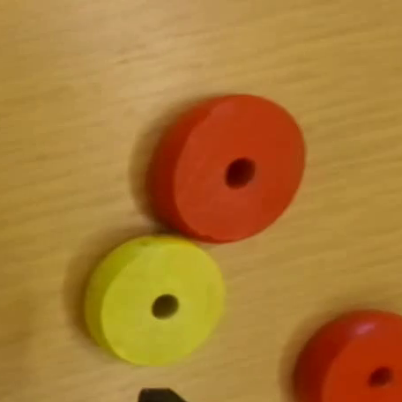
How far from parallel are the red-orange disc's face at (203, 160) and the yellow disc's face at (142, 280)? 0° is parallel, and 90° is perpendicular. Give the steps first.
Normal (right, down, forward): (0.54, 0.22, -0.81)
Other normal: (0.55, 0.18, -0.82)
Result: 2°.
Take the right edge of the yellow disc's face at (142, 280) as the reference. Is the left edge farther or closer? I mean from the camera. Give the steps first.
Normal (right, down, forward): (0.55, 0.18, -0.82)
Result: Closer.
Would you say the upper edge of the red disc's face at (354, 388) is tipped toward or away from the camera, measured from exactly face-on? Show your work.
Normal (right, down, forward): (0.56, 0.18, -0.81)
Result: Toward the camera.
